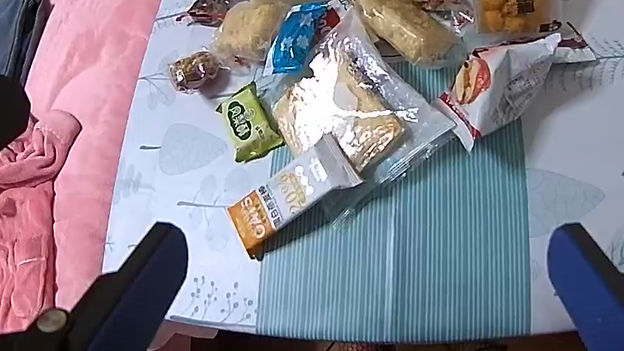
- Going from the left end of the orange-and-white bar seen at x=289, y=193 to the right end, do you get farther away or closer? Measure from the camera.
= Closer.
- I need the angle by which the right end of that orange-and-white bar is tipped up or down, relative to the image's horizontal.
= Up by 37°.
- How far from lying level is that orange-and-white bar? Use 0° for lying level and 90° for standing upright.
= 13°.
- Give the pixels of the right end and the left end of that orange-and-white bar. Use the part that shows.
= x=344, y=152 and x=234, y=234
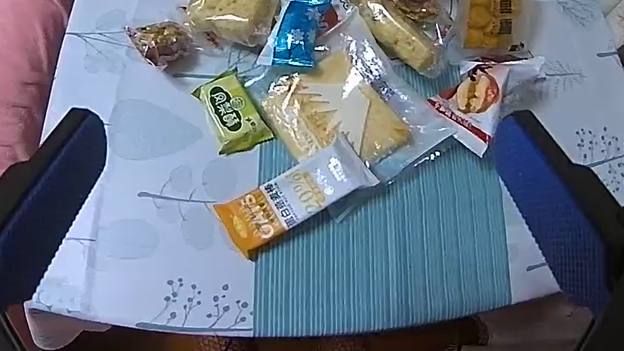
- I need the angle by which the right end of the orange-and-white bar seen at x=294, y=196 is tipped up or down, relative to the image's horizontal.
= Up by 32°.
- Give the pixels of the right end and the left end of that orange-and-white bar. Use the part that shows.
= x=359, y=154 and x=227, y=236
